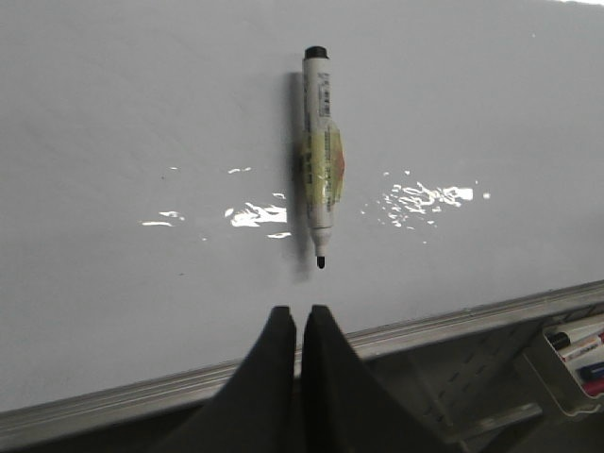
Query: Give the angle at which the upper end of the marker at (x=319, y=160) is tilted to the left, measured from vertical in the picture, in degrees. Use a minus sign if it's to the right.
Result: 2
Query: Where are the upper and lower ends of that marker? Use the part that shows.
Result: (x=316, y=46) and (x=323, y=268)
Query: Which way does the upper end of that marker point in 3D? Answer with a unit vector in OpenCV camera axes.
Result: [-0.04, -0.99, -0.15]
